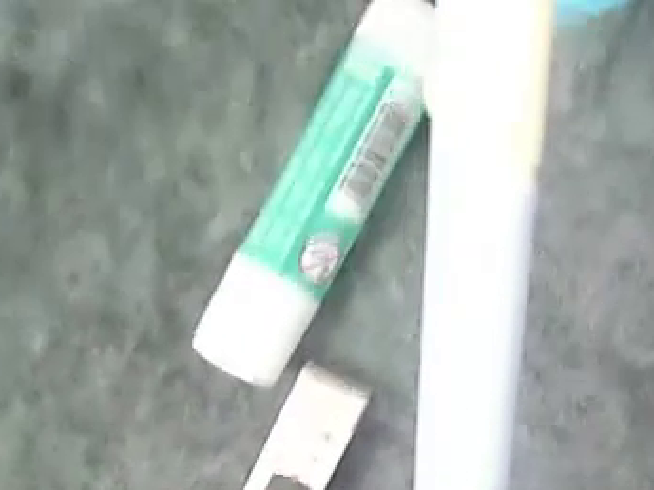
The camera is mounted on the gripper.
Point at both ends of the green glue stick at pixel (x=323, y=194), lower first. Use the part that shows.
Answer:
(x=229, y=373) and (x=425, y=1)
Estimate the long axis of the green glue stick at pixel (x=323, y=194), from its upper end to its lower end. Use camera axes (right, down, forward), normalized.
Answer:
[-0.48, 0.88, -0.01]
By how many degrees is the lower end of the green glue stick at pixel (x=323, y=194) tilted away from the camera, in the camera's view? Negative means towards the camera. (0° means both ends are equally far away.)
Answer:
-4
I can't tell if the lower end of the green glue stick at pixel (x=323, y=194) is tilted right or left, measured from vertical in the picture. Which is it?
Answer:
Left.
